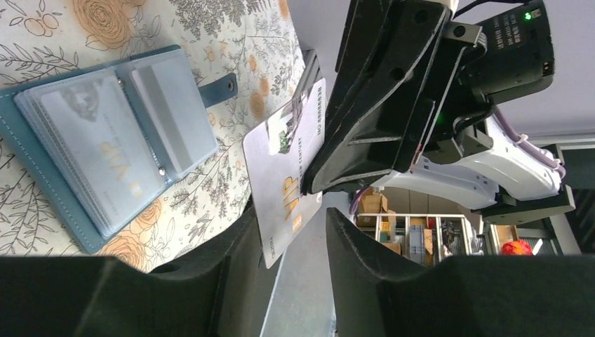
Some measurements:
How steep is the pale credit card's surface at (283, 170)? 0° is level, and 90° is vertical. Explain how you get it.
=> Normal (right, down, forward): (0.83, 0.35, -0.44)
Up: (0.93, -0.05, -0.37)
Result: 24°
